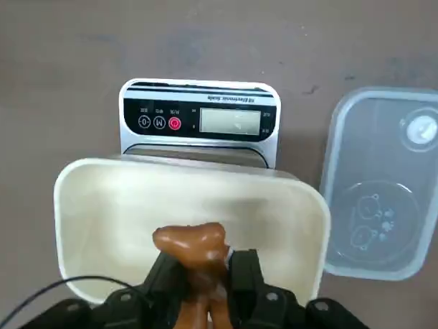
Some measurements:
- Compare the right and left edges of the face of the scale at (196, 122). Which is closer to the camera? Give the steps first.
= Normal (right, down, forward): (-0.10, 0.17, -0.98)
Result: The right edge
